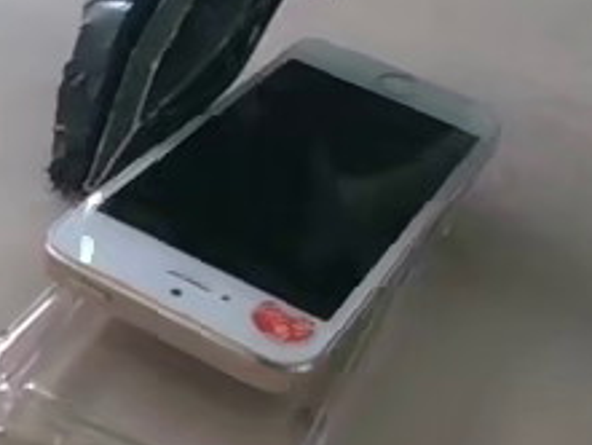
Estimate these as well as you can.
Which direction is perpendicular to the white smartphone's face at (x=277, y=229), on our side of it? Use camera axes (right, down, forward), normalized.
[0.23, -0.80, -0.55]
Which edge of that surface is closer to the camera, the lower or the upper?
The lower edge
